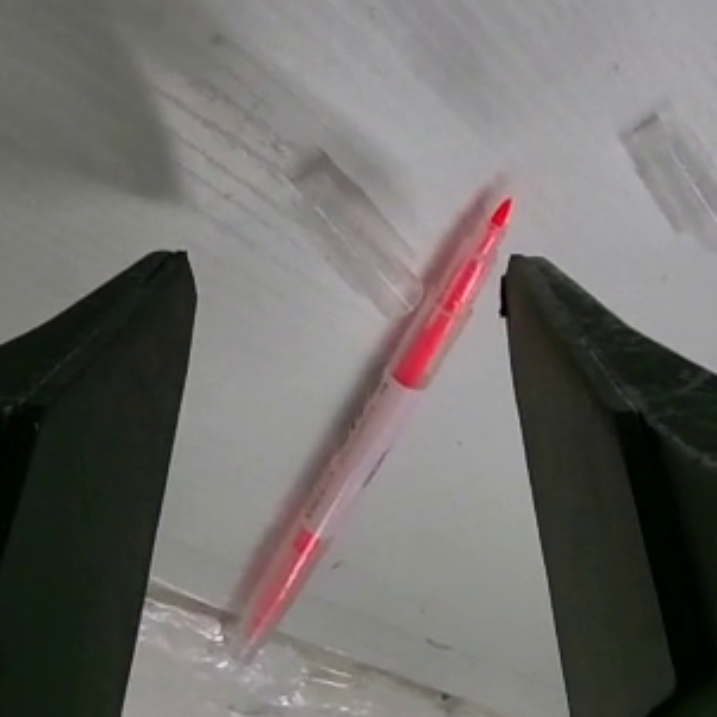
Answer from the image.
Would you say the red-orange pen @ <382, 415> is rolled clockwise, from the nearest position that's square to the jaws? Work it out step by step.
Ends: upper <511, 200>; lower <237, 656>
Axis, lower to upper (right, down, forward): x=0.40, y=-0.70, z=-0.60
Fingers: x=0.01, y=-0.89, z=0.45
Result: Yes.
